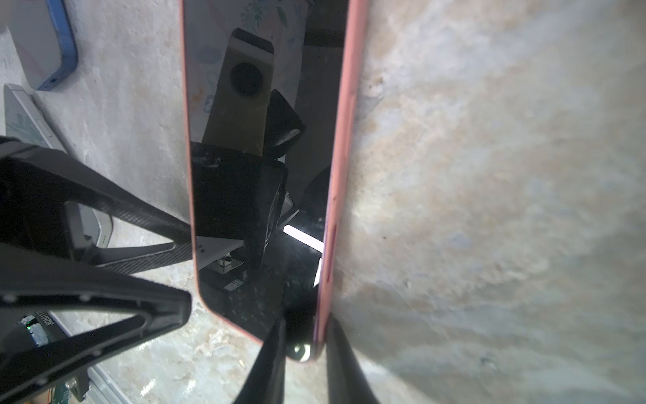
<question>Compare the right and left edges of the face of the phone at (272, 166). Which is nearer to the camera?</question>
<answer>the right edge</answer>
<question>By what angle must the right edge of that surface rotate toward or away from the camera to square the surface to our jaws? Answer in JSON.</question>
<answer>{"turn": "away", "degrees": 26}</answer>
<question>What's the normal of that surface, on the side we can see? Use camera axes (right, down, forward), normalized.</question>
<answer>(-0.36, 0.18, -0.91)</answer>
